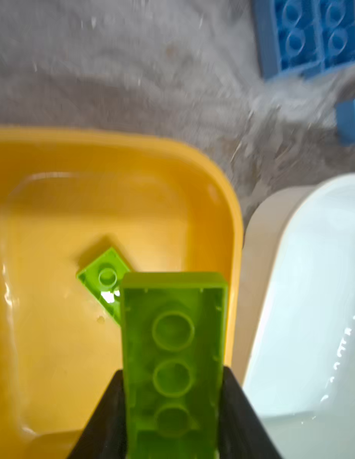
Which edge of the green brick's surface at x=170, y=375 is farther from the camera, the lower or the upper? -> The lower edge
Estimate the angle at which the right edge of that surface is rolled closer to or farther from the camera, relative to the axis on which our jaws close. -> Closer to the camera by 1°
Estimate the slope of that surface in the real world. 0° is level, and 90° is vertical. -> 12°
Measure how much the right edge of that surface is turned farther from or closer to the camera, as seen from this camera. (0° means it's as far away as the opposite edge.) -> 0°
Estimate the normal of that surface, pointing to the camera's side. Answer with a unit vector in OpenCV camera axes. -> [0.03, 0.15, -0.99]
